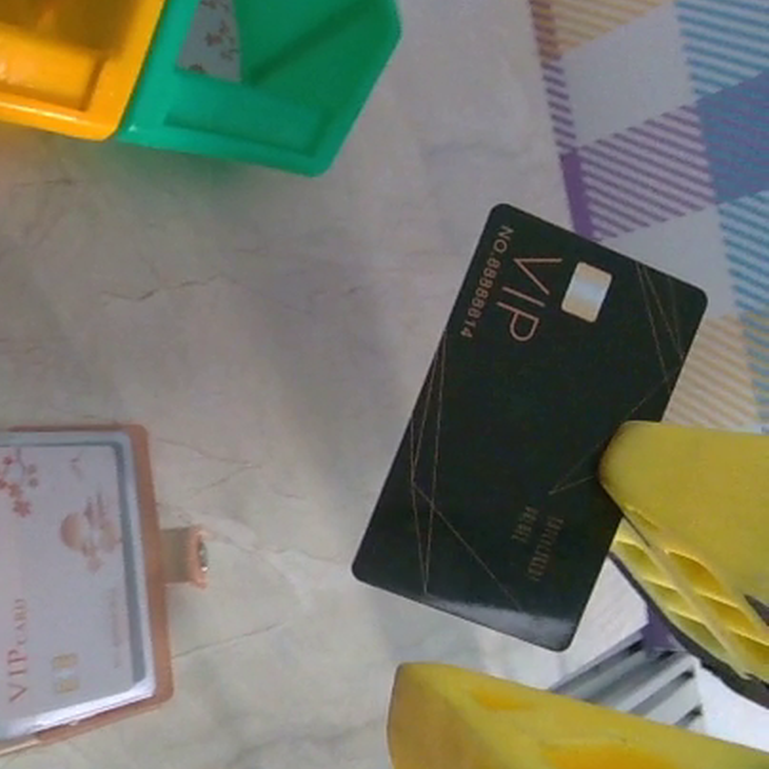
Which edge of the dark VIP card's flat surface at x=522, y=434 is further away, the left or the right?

the right edge

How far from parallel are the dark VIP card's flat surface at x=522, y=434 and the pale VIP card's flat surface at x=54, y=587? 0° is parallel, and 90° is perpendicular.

38°

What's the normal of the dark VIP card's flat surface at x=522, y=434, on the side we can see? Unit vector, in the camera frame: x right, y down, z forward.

[0.35, 0.00, -0.94]

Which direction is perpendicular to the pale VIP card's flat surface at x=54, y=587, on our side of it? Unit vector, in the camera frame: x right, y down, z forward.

[0.83, -0.18, -0.53]

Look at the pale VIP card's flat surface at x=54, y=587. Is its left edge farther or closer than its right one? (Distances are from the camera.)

closer

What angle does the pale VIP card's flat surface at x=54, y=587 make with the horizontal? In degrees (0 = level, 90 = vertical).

1°

